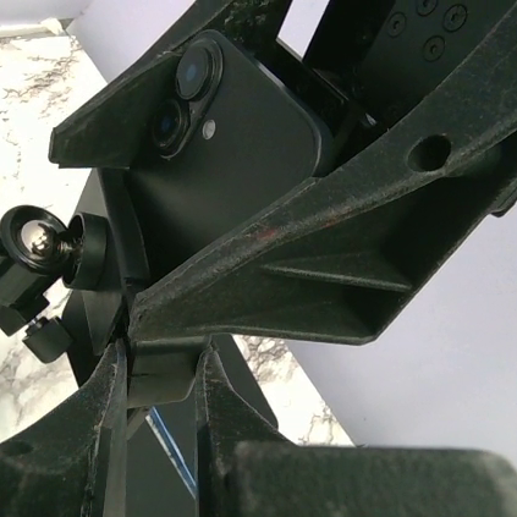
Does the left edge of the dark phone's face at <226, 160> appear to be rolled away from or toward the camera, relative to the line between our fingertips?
Away
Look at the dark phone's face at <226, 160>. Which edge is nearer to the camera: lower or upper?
Lower
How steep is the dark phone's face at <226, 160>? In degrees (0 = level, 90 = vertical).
87 degrees
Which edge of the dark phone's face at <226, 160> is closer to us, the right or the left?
Right
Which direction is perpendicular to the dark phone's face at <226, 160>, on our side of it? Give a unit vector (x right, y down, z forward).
(-0.60, -0.08, -0.79)
